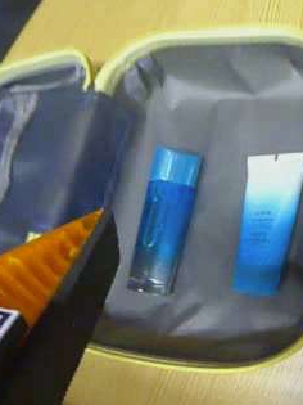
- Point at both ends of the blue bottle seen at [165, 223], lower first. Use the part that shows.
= [148, 294] and [181, 150]
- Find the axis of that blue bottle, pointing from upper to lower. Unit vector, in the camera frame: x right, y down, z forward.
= (-0.21, 0.98, -0.04)
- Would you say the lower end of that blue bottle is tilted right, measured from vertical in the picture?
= no
